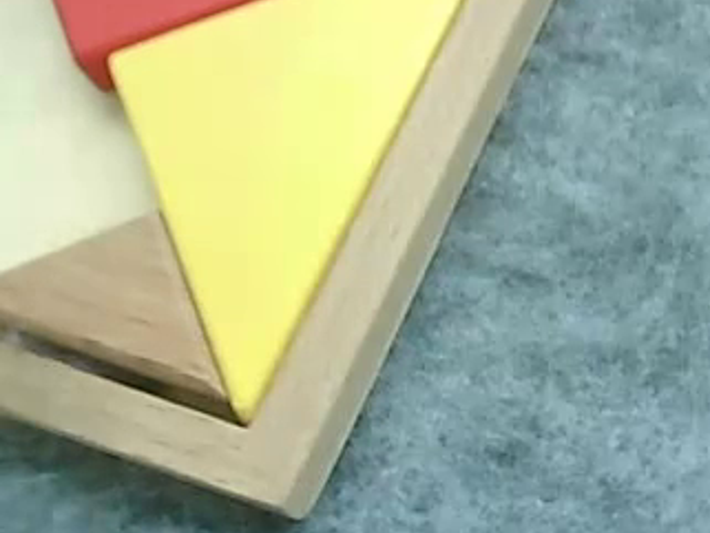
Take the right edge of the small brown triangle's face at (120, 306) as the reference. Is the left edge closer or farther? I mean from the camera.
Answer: farther
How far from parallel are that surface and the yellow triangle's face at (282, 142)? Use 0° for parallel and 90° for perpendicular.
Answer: 1°
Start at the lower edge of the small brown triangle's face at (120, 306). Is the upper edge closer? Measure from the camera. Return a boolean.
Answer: false
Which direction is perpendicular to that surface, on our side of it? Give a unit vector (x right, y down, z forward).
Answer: [-0.32, -0.44, -0.84]
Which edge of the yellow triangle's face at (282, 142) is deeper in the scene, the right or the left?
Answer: left
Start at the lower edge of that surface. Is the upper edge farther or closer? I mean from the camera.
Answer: farther
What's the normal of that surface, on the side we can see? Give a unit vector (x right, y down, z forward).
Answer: [-0.31, -0.44, -0.84]
